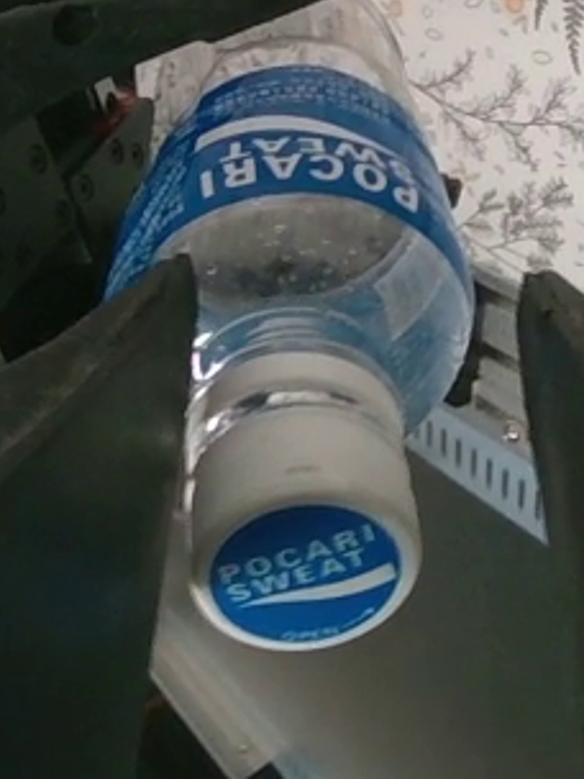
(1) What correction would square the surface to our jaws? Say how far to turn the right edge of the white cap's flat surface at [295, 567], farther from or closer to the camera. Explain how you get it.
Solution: Normal (right, down, forward): [0.01, 0.63, -0.78]
Line between the fingertips: [1.00, 0.01, -0.08]
Result: Turn it closer to the camera by 5 degrees
